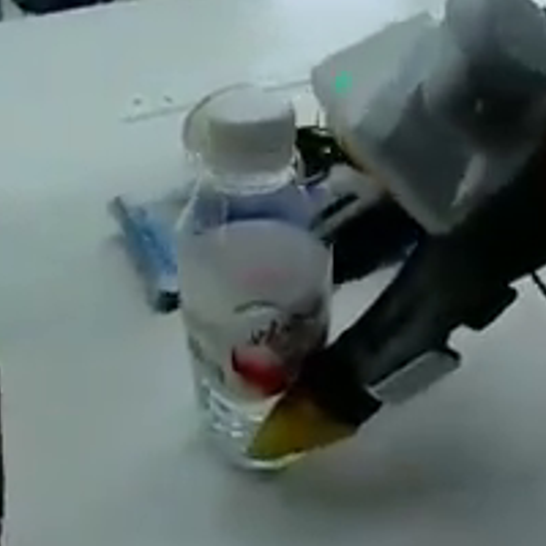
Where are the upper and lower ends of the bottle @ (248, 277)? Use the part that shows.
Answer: (256, 88) and (244, 465)
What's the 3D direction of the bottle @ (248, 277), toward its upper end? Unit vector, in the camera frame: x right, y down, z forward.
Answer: [0.05, -0.86, -0.51]
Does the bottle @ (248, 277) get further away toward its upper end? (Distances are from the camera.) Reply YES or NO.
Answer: NO
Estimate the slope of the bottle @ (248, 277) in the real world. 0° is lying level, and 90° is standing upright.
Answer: 81°.
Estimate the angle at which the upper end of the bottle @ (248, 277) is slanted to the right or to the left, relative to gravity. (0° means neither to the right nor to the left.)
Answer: 4° right.
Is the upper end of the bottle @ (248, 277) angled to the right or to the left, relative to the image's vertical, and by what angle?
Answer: 2° right.
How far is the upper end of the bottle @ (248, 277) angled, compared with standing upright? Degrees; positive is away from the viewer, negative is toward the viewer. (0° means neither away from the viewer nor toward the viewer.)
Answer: 8
